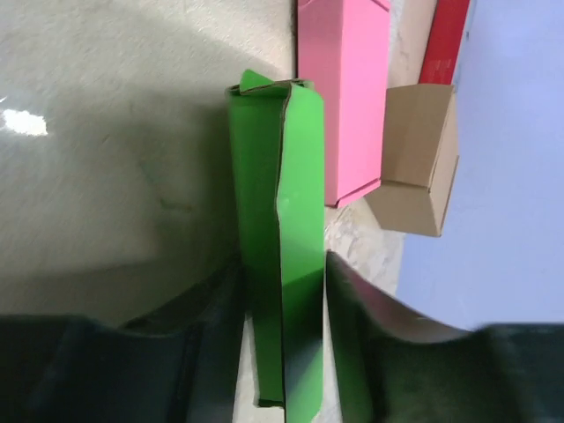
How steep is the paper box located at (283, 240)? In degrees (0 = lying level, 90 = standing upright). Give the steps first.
Ends: lower (293, 422); upper (274, 69)
Axis, upper to lower (right, down, forward): x=0.05, y=0.98, z=0.16
Up: x=0.84, y=0.14, z=-0.53
Result: 5°.
